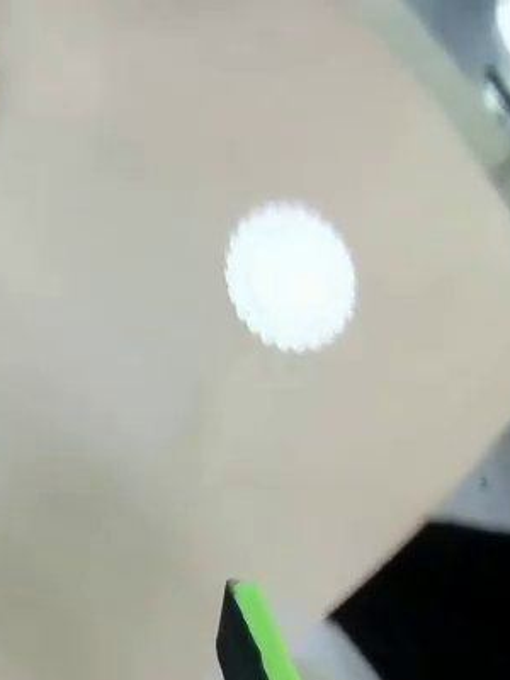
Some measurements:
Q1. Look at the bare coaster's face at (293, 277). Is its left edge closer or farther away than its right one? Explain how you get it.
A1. Normal (right, down, forward): (0.31, -0.09, -0.95)
Result: Closer

